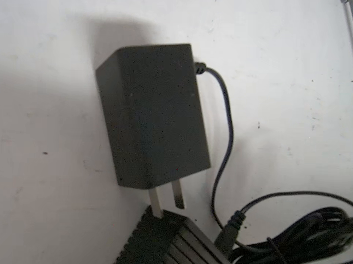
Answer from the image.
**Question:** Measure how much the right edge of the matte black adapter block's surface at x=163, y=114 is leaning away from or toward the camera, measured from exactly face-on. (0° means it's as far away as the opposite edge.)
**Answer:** 33 deg away from the camera.

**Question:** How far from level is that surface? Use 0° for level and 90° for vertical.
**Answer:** 4 deg.

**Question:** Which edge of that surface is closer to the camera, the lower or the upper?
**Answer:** The lower edge.

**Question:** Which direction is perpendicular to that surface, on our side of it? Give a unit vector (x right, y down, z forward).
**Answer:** (0.57, -0.11, -0.81)

